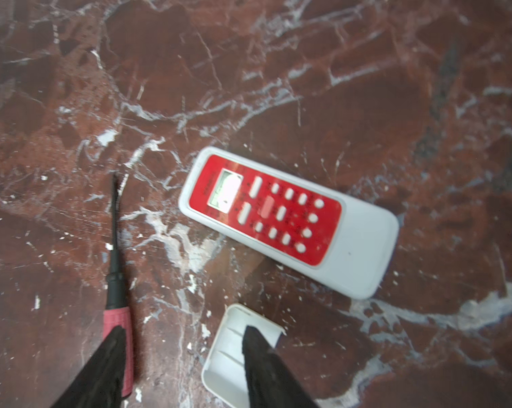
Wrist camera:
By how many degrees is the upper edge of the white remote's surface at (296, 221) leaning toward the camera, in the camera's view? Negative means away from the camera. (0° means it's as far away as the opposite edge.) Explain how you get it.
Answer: Normal (right, down, forward): x=0.03, y=-0.19, z=-0.98
Result: -7
